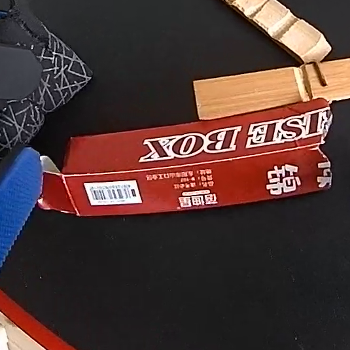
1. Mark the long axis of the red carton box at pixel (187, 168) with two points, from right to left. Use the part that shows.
(337, 142) and (36, 182)
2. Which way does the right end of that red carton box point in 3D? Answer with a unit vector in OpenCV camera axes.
(0.98, -0.13, -0.18)
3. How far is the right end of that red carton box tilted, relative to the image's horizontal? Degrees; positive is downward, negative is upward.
-8
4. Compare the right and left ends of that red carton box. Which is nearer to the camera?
Right
